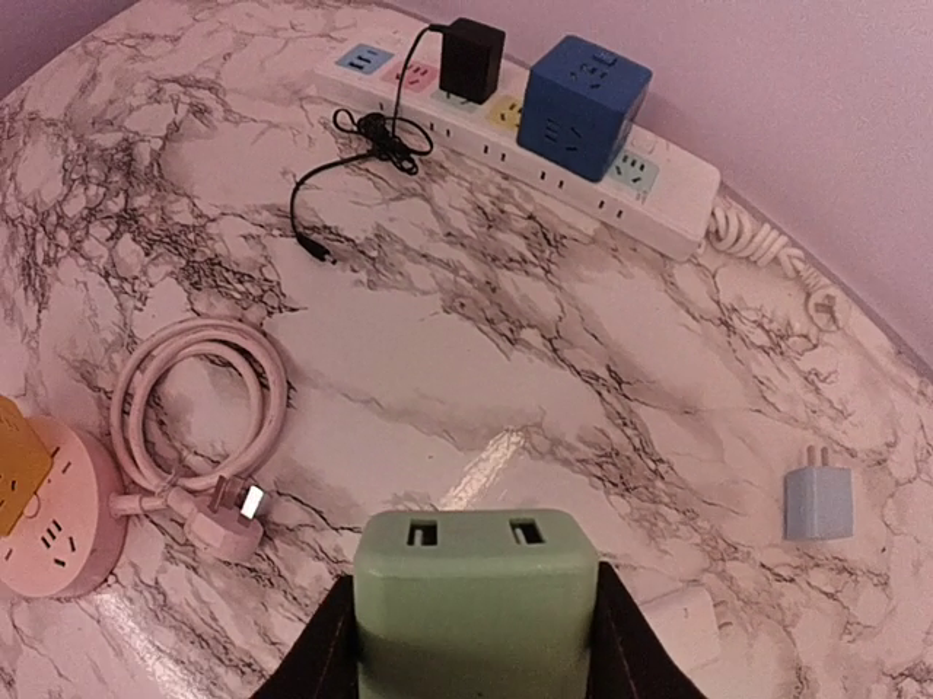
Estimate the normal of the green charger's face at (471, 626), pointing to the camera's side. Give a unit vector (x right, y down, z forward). [0.06, 0.01, -1.00]
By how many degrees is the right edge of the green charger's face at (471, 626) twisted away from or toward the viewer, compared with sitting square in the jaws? 2° away.
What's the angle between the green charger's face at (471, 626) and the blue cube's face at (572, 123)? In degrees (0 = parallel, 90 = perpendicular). 68°.
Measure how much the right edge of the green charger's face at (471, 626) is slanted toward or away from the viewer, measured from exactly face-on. 5° away.
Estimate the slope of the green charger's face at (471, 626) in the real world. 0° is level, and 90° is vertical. 24°.
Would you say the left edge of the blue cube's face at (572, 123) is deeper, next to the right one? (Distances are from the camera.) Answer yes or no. Yes.
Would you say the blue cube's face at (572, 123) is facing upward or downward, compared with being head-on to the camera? Down.
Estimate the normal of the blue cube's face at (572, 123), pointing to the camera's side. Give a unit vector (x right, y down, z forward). [-0.50, 0.77, -0.40]
